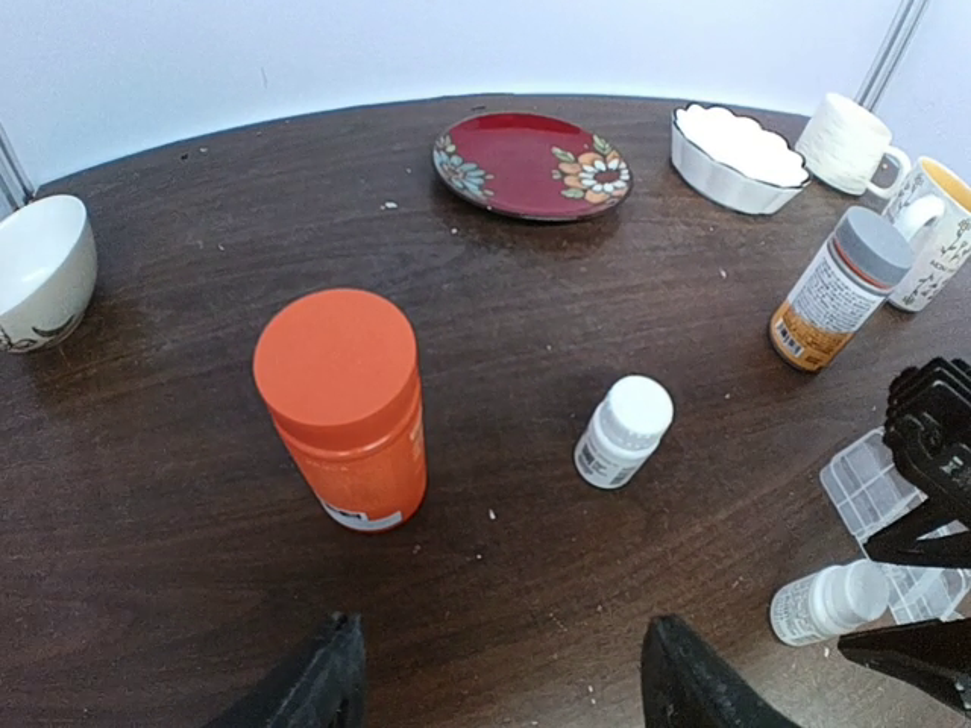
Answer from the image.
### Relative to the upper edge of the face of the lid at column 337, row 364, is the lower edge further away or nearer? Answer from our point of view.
nearer

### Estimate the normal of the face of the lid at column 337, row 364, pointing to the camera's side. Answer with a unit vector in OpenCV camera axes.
(0.10, -0.53, -0.84)

